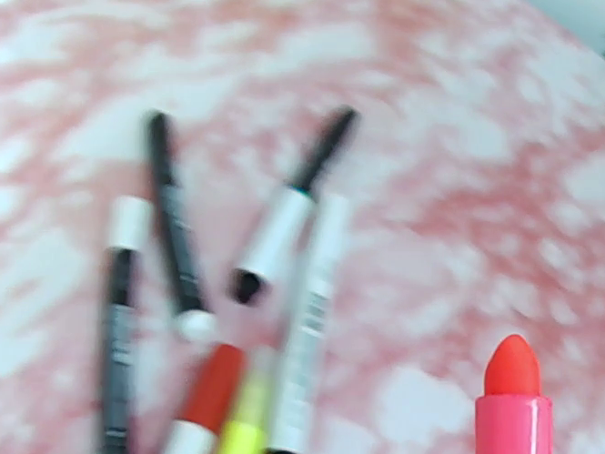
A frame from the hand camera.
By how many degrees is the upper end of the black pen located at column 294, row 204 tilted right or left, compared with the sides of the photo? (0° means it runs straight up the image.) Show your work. Ends: upper column 351, row 107; lower column 243, row 304
Result: 29° right
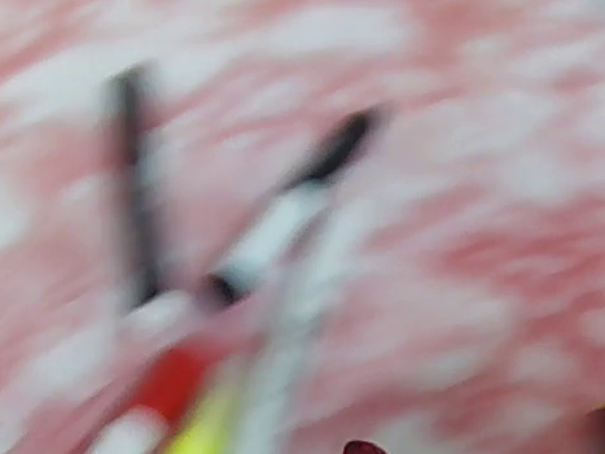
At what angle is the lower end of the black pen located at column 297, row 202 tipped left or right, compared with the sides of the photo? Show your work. Ends: lower column 221, row 301; upper column 376, row 106
Result: 39° left
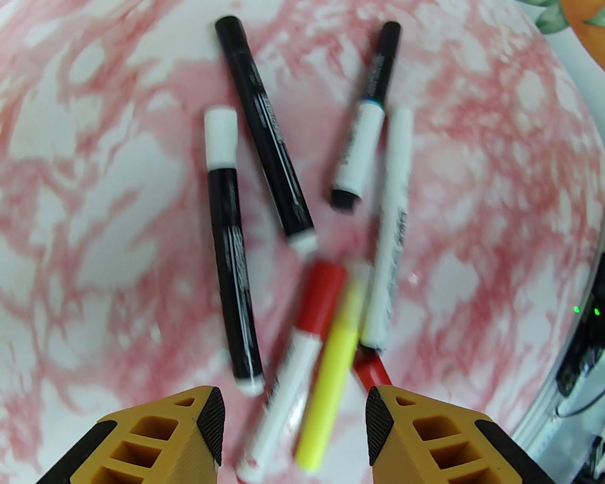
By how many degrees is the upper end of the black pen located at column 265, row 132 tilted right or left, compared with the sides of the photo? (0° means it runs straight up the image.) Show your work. Ends: upper column 225, row 16; lower column 307, row 254
Result: 19° left
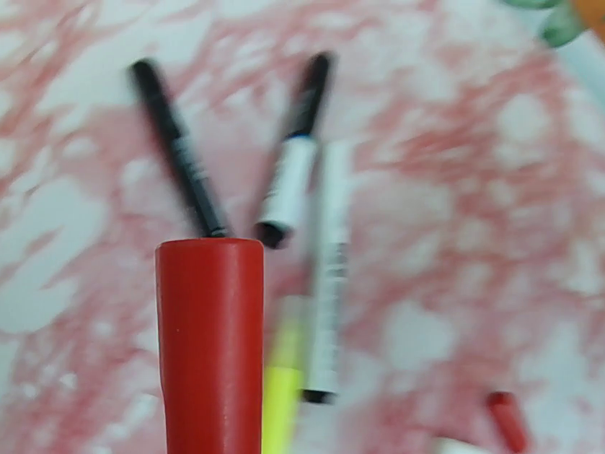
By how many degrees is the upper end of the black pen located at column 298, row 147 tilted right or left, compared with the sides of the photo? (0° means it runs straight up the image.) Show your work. Ends: upper column 322, row 50; lower column 272, row 248
Result: 14° right
